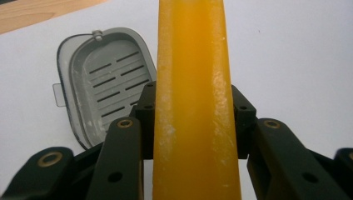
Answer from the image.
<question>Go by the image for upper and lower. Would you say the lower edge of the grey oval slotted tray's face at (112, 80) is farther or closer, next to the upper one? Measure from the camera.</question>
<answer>closer</answer>
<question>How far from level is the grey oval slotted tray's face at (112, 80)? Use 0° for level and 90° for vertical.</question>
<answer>15°</answer>
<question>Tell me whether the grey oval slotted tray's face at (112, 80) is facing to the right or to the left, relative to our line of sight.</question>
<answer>left</answer>
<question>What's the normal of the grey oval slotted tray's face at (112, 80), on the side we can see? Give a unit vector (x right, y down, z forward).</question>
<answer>(-0.12, -0.19, -0.98)</answer>
